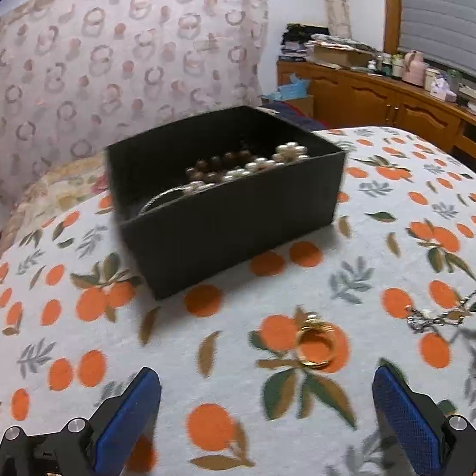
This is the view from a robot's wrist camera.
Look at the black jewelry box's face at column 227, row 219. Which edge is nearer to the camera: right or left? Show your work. Normal (right, down, forward): [0.46, 0.59, -0.67]
Result: left
